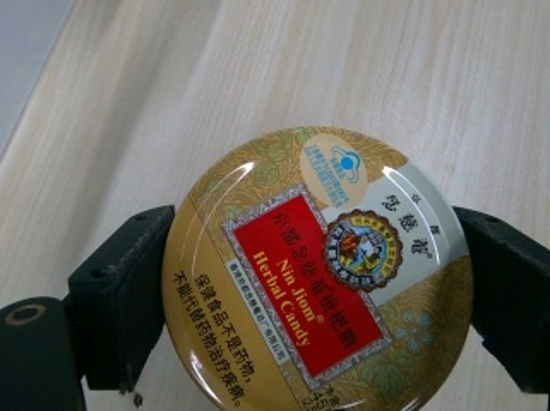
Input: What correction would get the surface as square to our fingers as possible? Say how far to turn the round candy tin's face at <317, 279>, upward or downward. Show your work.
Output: Normal (right, down, forward): (-0.01, -0.11, -0.99)
Fingers: (0.01, -0.30, 0.95)
Result: turn it down by 24°
